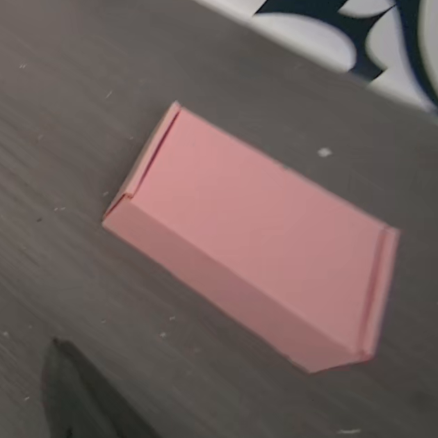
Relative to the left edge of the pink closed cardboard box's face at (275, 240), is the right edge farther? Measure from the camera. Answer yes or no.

Yes.

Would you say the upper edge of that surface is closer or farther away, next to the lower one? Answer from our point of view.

Farther away.

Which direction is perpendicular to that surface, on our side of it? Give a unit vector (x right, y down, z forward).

x=0.49, y=-0.46, z=-0.74

